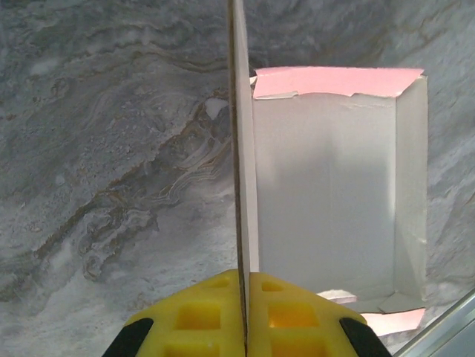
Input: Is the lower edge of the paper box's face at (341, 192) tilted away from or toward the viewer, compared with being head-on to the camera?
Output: away
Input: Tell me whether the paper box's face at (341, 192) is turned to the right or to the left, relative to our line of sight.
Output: right
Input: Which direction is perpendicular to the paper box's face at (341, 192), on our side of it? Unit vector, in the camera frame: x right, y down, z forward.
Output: x=0.08, y=0.10, z=-0.99
